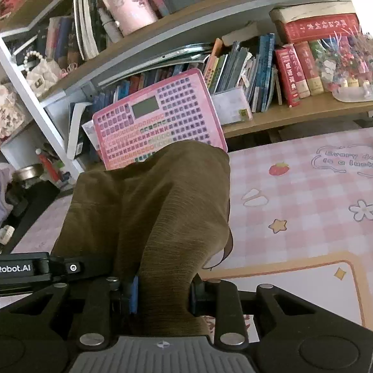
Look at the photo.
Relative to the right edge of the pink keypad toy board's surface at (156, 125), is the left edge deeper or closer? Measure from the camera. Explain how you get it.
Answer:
Normal (right, down, forward): [-0.28, 0.14, -0.95]
Result: Deeper.
